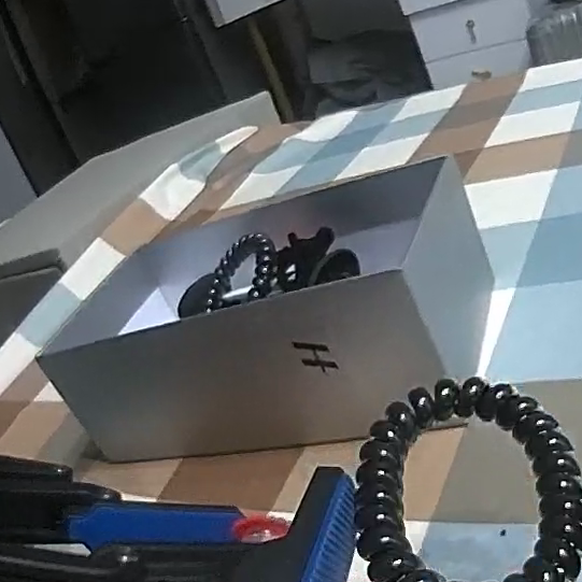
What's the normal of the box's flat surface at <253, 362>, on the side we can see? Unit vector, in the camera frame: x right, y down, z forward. x=-0.35, y=0.53, z=-0.77
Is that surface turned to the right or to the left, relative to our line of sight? left
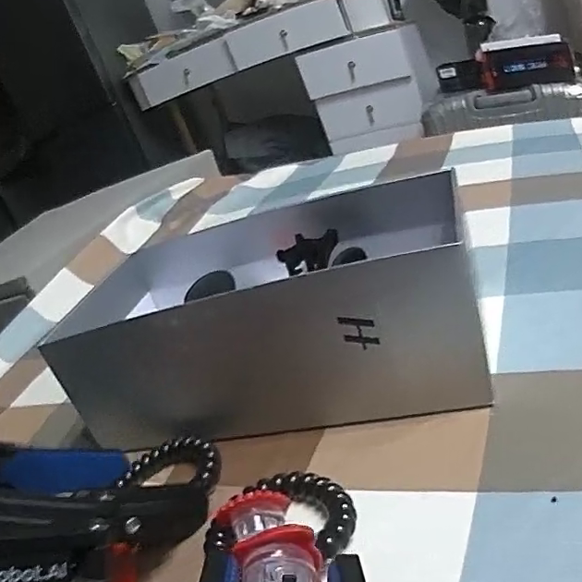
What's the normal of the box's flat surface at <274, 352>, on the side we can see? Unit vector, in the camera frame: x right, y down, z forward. x=-0.23, y=0.45, z=-0.86
